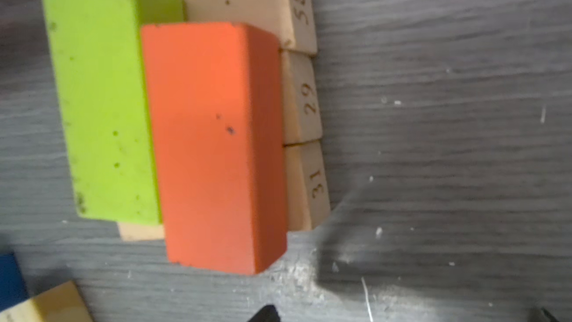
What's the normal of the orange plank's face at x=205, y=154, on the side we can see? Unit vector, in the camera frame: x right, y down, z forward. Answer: (-0.51, 0.16, -0.84)
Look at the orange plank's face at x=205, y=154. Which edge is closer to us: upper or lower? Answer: upper
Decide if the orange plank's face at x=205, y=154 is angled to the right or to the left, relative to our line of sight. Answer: left
